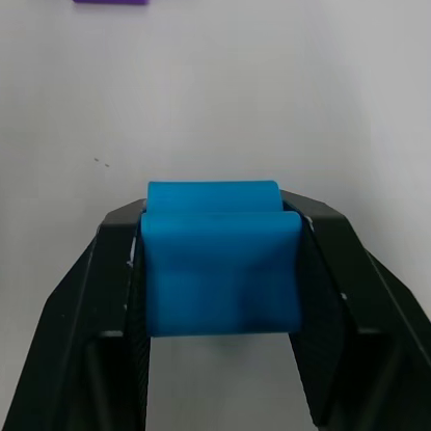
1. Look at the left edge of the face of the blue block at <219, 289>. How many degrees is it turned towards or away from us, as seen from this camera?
Towards by 6°
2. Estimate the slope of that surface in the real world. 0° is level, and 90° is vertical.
20°
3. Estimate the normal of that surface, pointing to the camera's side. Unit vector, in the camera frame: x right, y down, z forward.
x=0.09, y=-0.02, z=-1.00
